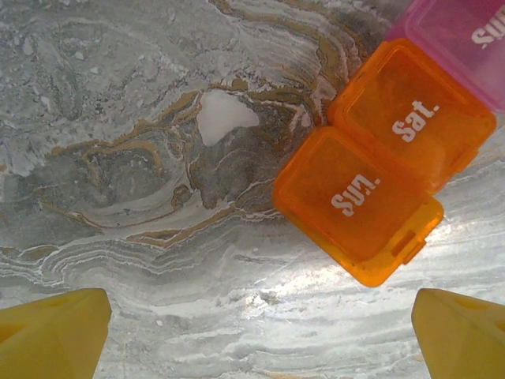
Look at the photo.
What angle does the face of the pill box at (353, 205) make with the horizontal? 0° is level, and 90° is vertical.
7 degrees
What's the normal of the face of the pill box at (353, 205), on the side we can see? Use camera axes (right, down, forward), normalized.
(-0.13, 0.12, -0.98)
